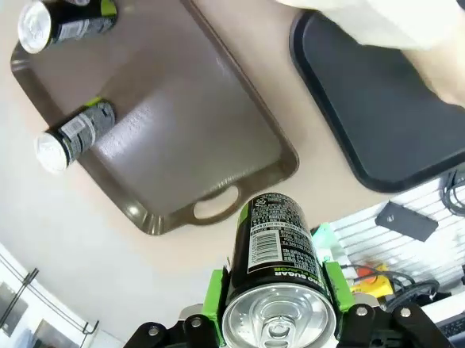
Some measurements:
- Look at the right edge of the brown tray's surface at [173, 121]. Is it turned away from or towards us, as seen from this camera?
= Towards
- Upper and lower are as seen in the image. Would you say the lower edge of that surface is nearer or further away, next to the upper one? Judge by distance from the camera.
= Further away
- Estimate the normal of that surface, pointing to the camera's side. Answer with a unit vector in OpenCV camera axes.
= [-0.19, 0.53, -0.83]
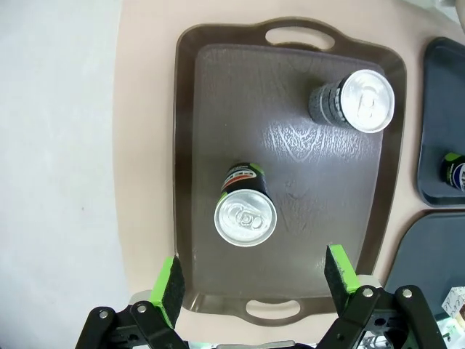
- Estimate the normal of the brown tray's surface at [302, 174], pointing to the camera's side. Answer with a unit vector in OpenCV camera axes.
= [-0.03, 0.24, -0.97]
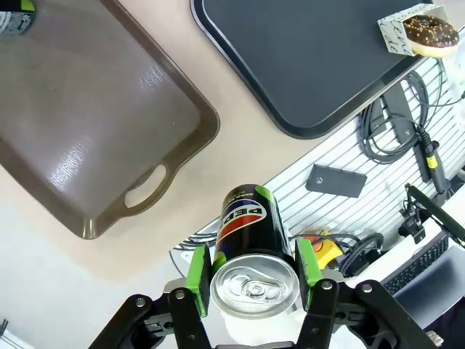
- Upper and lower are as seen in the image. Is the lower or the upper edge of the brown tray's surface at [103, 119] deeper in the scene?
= Lower
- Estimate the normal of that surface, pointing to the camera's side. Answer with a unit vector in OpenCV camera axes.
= [0.14, 0.46, -0.88]
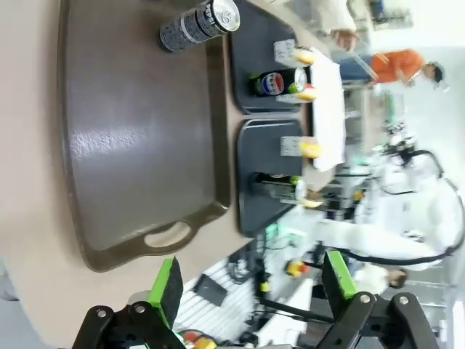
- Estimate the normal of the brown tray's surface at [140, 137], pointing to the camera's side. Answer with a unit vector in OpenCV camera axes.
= [0.79, 0.07, -0.60]
